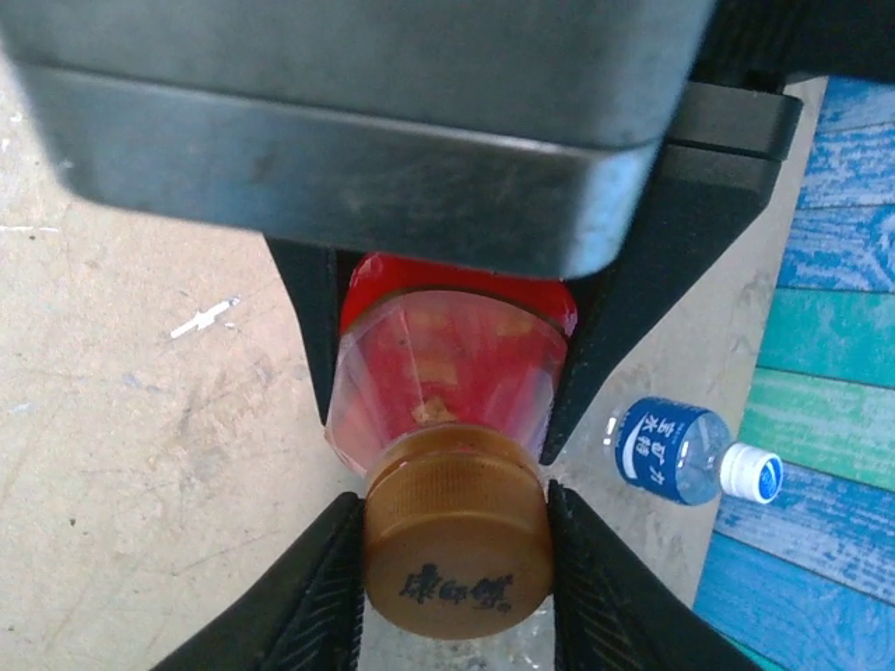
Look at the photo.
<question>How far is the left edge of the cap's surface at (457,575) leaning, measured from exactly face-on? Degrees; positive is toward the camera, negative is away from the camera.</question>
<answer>4</answer>
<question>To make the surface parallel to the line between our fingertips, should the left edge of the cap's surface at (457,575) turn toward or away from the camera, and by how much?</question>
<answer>Turn it away from the camera by 3°</answer>
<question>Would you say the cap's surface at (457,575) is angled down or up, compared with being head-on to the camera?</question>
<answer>Down</answer>
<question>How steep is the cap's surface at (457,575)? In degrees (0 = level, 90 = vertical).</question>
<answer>35°</answer>
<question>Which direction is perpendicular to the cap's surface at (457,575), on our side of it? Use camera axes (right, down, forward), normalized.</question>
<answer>[0.04, 0.42, -0.91]</answer>
